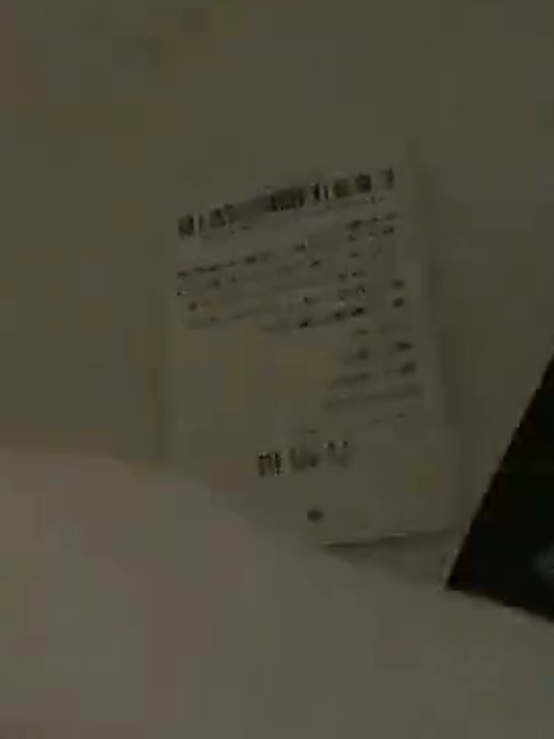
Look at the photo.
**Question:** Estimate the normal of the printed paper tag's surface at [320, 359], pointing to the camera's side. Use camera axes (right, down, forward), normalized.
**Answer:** x=-0.27, y=-0.65, z=-0.72

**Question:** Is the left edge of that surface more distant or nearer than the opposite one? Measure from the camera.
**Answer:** more distant

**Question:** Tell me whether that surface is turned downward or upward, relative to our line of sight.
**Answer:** upward

